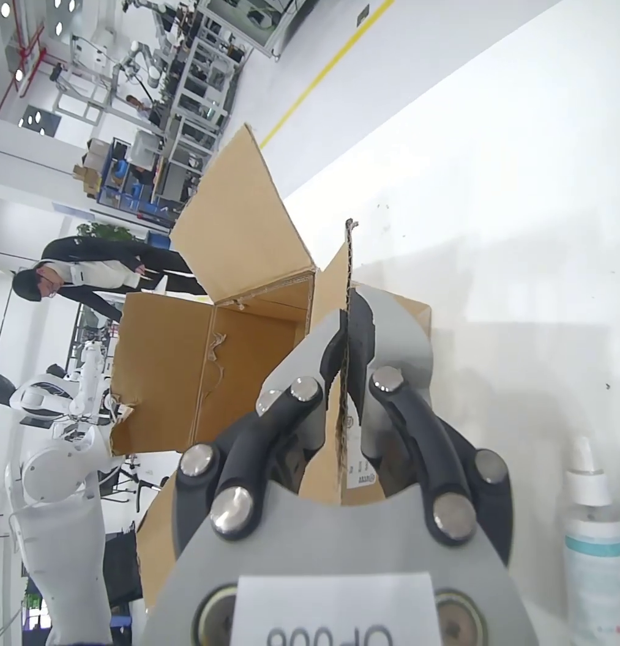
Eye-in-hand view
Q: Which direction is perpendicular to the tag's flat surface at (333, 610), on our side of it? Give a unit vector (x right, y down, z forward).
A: x=-0.07, y=-0.80, z=-0.59
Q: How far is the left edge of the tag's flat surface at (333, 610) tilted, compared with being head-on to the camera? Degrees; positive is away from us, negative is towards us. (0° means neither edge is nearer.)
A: 2
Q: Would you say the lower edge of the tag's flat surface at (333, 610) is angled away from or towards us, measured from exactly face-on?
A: towards
